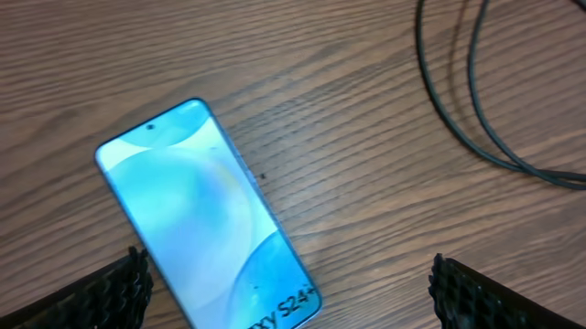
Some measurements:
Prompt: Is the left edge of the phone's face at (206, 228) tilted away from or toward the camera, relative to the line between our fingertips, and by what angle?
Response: toward by 8 deg

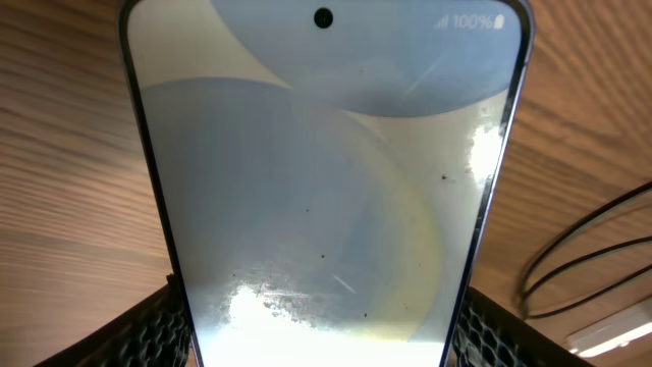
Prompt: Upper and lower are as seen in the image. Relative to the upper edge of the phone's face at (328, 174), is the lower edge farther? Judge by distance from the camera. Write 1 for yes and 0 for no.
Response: 1

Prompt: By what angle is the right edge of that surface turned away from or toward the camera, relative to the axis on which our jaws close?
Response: toward by 1 deg

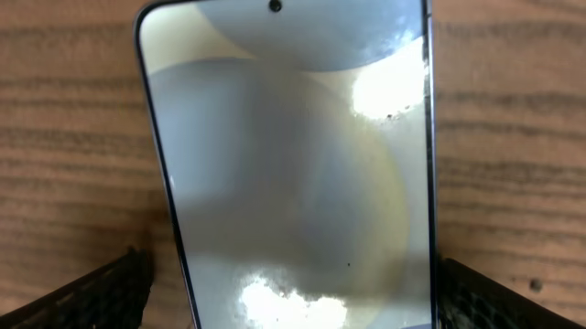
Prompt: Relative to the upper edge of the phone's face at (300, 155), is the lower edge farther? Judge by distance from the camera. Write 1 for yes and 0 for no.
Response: 1

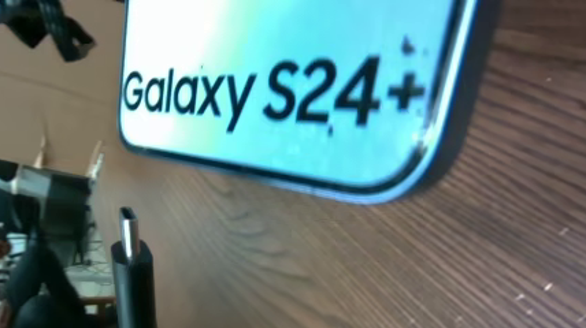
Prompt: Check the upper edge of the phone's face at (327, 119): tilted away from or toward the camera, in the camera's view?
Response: away

